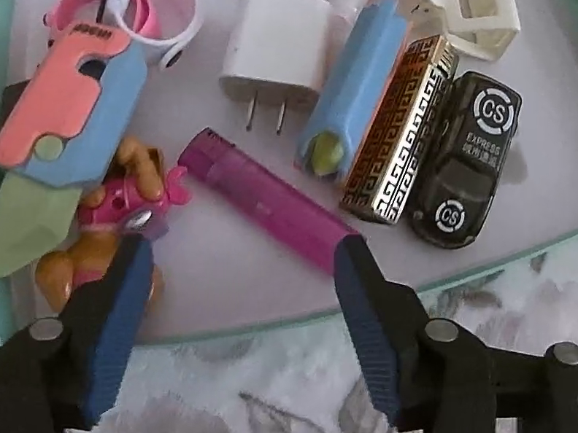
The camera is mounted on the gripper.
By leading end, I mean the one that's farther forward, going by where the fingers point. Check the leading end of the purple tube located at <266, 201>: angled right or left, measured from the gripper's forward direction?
left

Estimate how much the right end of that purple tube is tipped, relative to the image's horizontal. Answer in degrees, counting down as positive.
36

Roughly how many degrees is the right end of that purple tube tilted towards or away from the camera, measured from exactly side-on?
towards by 8°

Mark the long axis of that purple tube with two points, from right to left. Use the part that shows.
<345, 258> and <188, 143>

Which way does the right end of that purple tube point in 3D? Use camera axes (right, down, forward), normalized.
[0.80, 0.59, -0.08]

